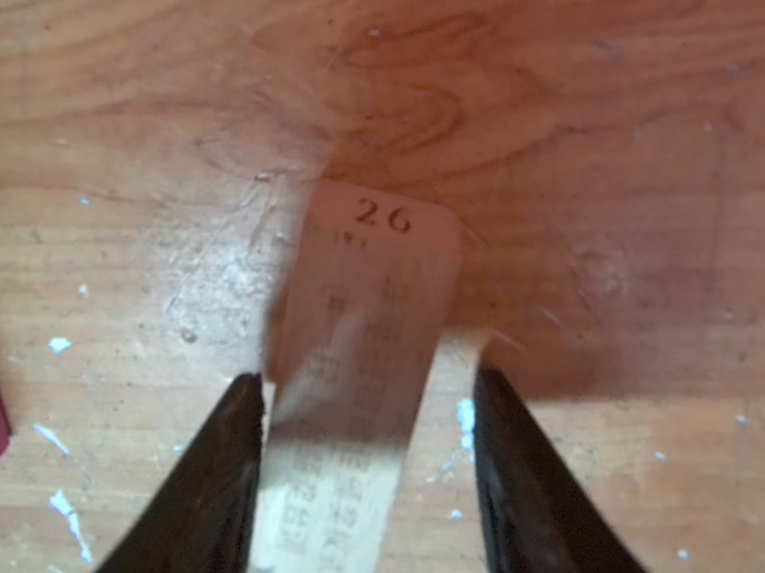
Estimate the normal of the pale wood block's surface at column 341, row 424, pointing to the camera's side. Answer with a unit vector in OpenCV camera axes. [-0.04, 0.53, -0.85]
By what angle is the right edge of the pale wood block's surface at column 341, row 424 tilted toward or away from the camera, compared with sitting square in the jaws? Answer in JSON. {"direction": "toward", "degrees": 3}
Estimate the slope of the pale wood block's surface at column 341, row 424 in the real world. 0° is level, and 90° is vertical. 5°
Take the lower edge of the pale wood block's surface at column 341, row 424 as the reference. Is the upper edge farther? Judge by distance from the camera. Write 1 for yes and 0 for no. 0
